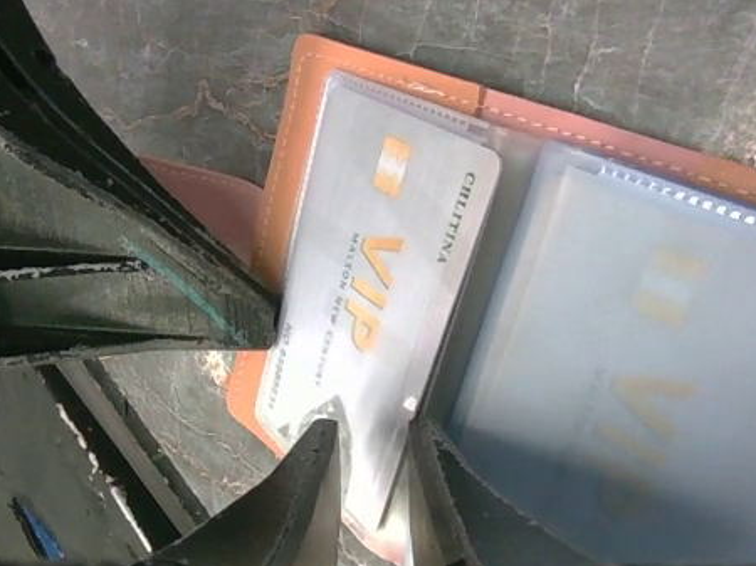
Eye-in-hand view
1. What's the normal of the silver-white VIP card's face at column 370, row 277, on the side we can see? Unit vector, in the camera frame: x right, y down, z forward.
x=-0.73, y=0.02, z=-0.69
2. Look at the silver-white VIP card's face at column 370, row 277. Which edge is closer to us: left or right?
right
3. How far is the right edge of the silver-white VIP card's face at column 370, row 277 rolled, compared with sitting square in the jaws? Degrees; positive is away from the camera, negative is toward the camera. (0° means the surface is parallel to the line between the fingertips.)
-46
